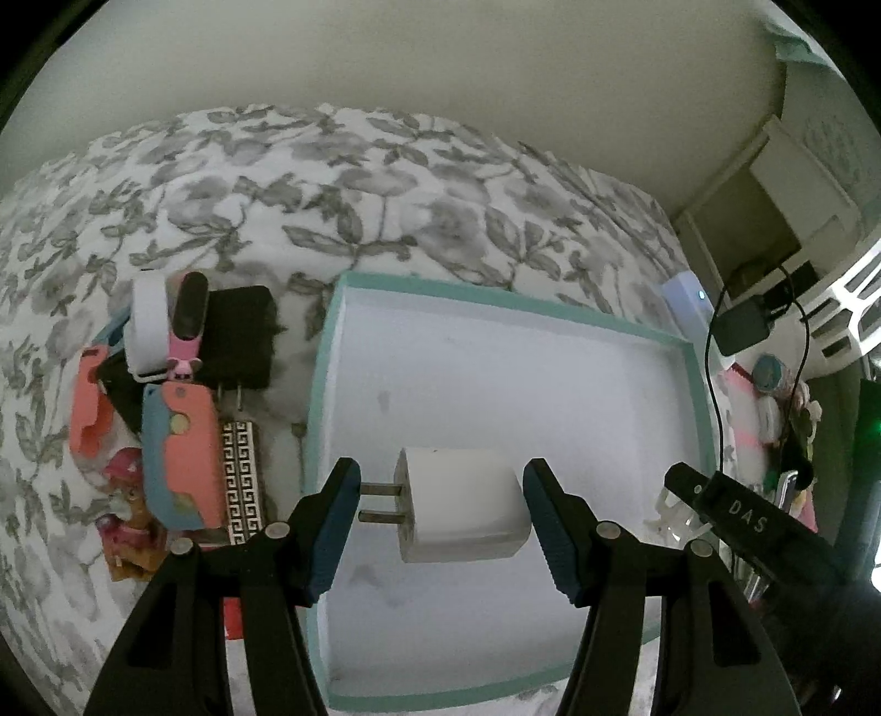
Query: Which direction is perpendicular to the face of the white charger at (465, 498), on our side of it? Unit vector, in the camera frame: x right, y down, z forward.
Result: x=0.17, y=-0.69, z=-0.70
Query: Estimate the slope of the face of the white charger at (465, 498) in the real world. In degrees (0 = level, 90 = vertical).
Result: 21°.
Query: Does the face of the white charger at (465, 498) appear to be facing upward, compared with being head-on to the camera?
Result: Yes.
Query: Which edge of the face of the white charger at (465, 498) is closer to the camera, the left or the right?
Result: Left.
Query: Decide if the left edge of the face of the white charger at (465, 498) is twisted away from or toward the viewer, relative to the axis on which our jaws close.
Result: Toward.
